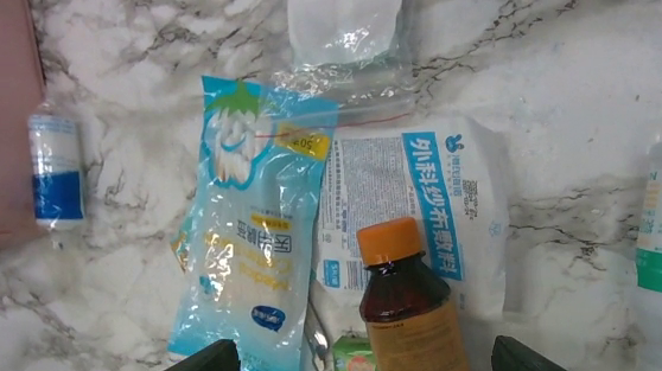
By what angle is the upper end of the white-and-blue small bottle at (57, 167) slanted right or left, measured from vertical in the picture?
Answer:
4° left.
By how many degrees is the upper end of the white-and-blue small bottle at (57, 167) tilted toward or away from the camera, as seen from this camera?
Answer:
4° away.
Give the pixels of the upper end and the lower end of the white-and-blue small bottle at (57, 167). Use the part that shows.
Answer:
(53, 102) and (61, 229)
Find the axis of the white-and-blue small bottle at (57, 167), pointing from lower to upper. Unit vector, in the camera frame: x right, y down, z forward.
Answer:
(0.03, -1.00, 0.06)
